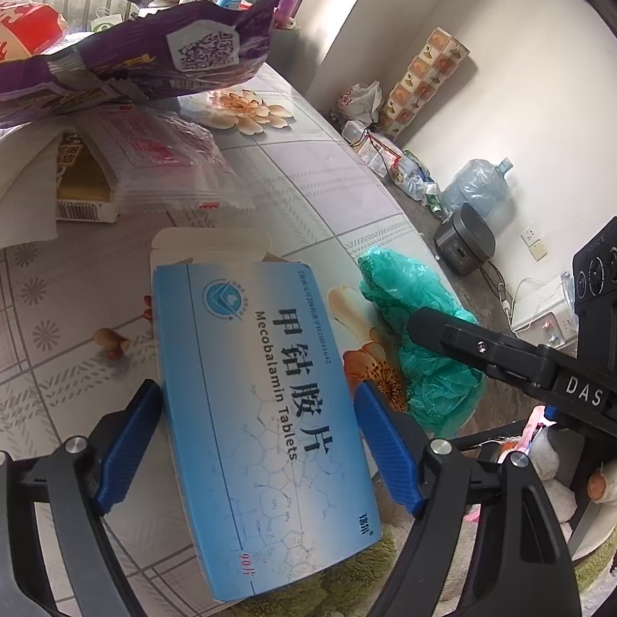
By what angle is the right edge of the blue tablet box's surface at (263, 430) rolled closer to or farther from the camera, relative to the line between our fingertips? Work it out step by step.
Normal (right, down, forward): x=0.40, y=-0.45, z=-0.80
Line between the fingertips: x=0.98, y=0.01, z=0.19
Result: Farther by 14°
